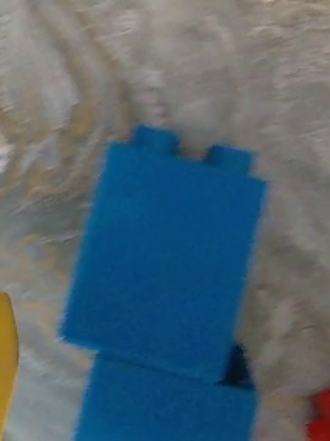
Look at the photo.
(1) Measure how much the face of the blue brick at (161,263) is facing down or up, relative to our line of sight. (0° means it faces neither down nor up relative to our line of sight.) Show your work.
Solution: Normal (right, down, forward): [-0.04, 0.07, -1.00]
Result: Down by 8°
